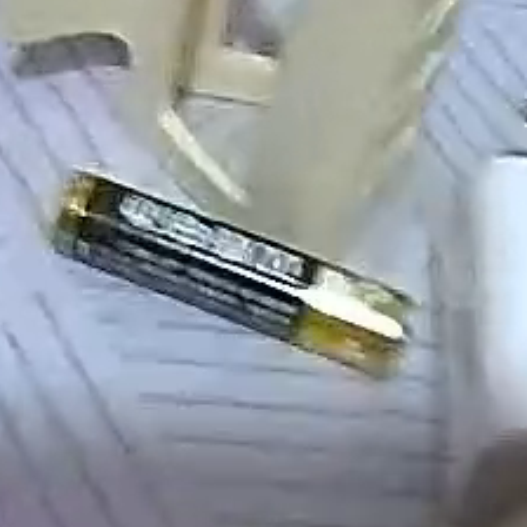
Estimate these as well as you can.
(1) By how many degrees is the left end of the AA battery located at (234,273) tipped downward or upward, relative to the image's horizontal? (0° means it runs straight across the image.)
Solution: up by 21 degrees
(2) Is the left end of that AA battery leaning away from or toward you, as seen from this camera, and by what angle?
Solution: away by 3 degrees
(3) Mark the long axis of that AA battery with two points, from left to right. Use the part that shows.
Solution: (58,205) and (409,344)
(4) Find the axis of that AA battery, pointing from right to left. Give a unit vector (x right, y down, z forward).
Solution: (-0.93, -0.36, 0.03)
